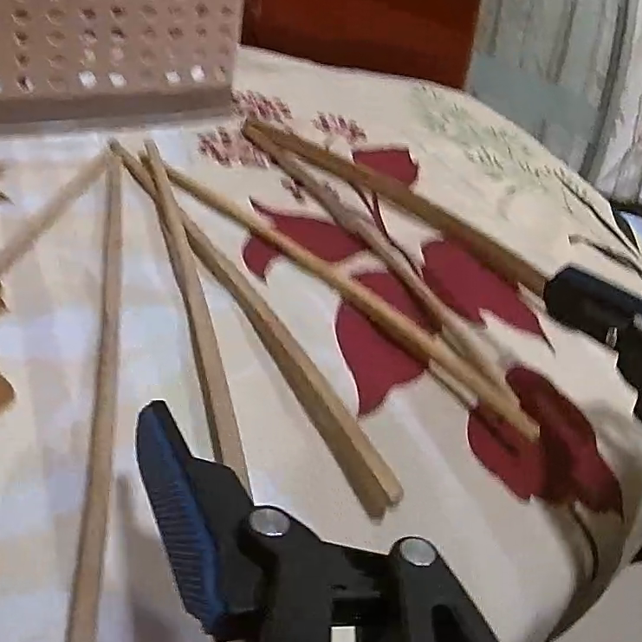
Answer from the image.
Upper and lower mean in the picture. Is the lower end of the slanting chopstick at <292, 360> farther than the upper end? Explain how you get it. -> Ends: lower <390, 510>; upper <181, 217>
Axis, upper to lower (right, down, forward): (0.57, 0.65, -0.49)
Result: no
